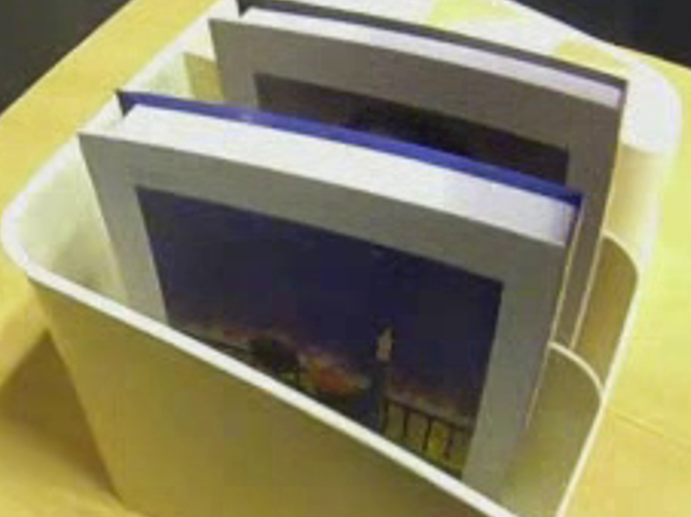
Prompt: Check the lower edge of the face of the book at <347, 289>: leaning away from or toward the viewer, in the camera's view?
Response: Away

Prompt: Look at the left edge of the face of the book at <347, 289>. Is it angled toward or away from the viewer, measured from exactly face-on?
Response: Away

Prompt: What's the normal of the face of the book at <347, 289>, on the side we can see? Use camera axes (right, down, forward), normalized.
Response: x=-0.37, y=0.59, z=-0.71

